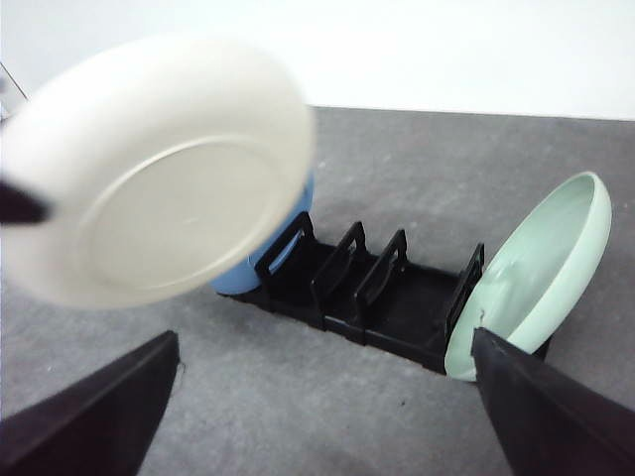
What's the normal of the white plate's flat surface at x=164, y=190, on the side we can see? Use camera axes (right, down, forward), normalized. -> x=0.44, y=0.47, z=-0.76
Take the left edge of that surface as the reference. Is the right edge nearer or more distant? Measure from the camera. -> More distant.
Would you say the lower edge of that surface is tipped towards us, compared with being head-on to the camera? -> No.
